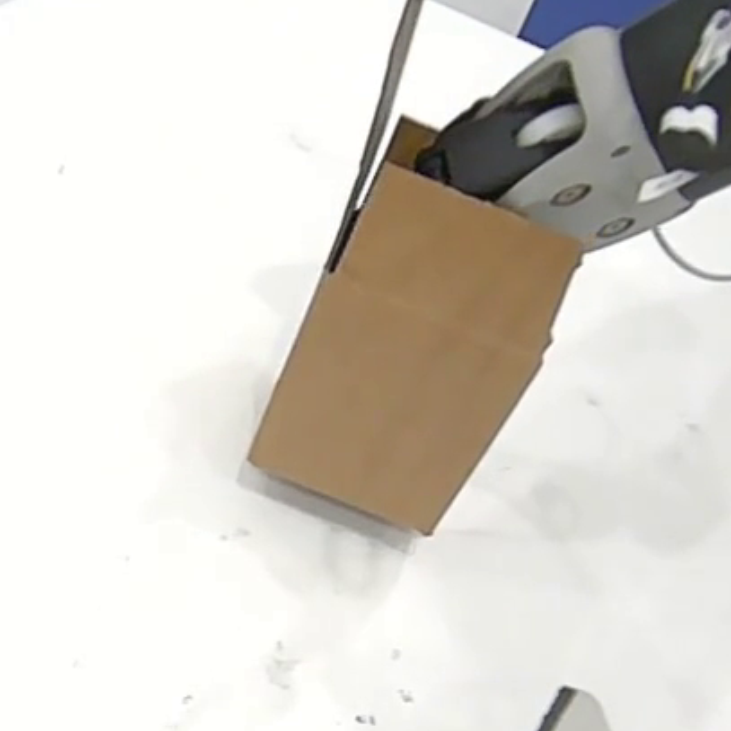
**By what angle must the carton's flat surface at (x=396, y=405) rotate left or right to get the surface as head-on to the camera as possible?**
turn it right by 6 degrees

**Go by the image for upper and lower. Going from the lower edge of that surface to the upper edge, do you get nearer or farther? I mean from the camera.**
nearer

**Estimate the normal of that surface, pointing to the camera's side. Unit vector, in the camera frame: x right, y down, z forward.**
[-0.11, 0.46, -0.88]

